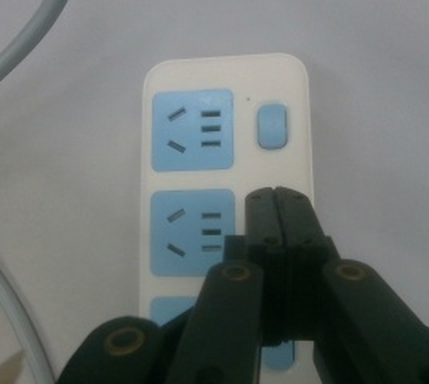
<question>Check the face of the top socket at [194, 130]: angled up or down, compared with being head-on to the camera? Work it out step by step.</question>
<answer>Normal (right, down, forward): [-0.17, -0.12, -0.98]
Result: up</answer>
